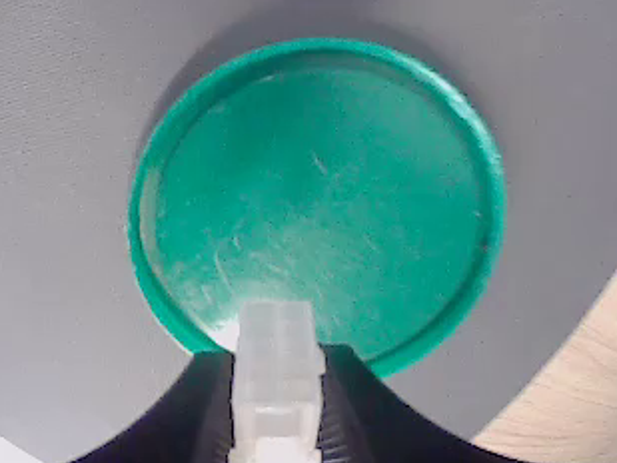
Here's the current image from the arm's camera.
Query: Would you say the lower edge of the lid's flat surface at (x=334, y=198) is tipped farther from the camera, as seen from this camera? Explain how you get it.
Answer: Normal (right, down, forward): (0.12, 0.28, -0.95)
Result: Yep
